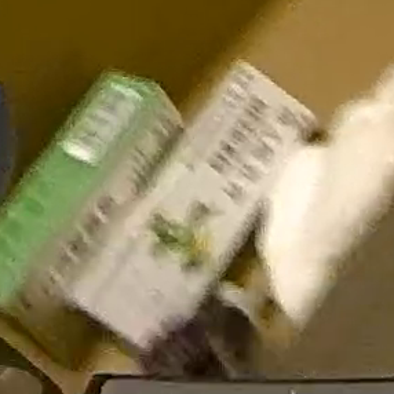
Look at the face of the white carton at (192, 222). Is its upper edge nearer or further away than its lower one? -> further away
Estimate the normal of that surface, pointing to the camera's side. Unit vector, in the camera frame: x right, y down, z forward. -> (0.23, -0.24, -0.94)
